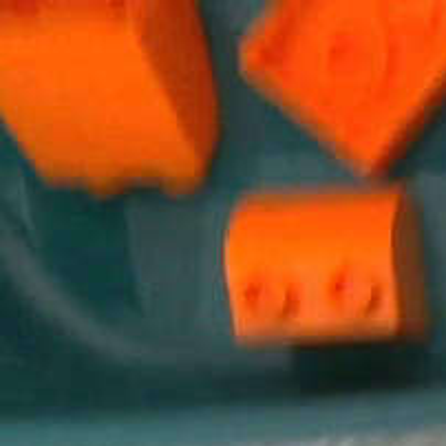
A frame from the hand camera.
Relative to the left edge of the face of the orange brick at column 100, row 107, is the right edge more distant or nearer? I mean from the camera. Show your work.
Normal (right, down, forward): (-0.15, 0.54, -0.83)
Result: Nearer
